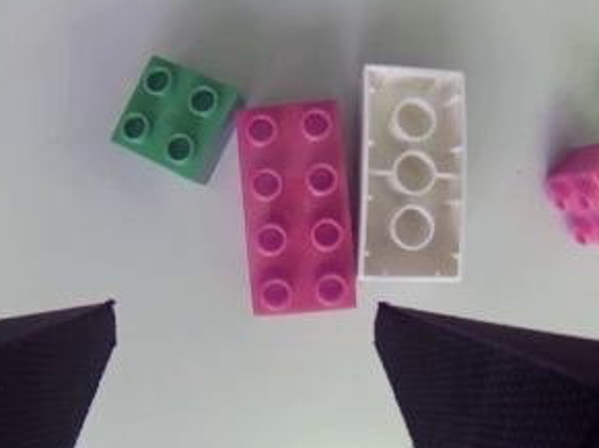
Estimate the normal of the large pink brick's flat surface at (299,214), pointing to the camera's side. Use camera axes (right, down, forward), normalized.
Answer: (0.01, 0.00, -1.00)
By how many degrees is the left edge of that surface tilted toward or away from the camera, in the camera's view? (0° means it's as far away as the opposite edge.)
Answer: 1° toward
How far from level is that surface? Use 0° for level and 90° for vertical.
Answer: 2°
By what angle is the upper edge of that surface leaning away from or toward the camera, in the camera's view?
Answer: 1° away
